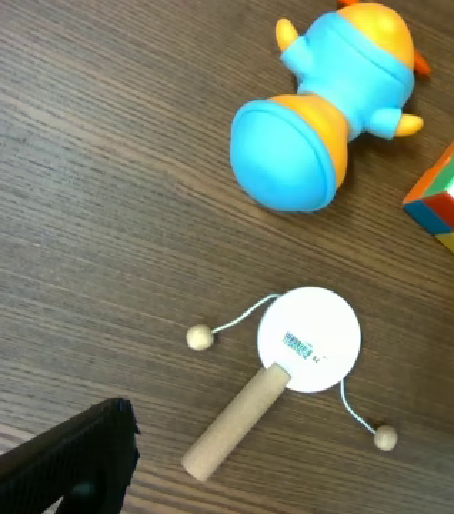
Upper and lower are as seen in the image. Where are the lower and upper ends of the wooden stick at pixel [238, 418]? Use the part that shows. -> [190, 473] and [281, 368]
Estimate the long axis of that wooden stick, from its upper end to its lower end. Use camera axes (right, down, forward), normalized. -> x=-0.69, y=0.71, z=-0.12
